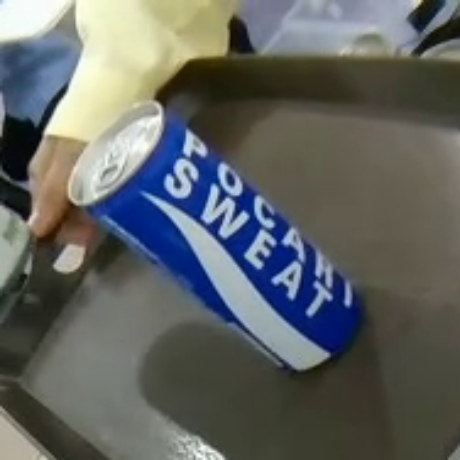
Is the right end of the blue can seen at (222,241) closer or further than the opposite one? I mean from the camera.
further
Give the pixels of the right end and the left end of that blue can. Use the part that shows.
(342,352) and (96,137)
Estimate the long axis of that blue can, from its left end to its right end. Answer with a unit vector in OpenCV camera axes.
x=0.68, y=0.62, z=0.38
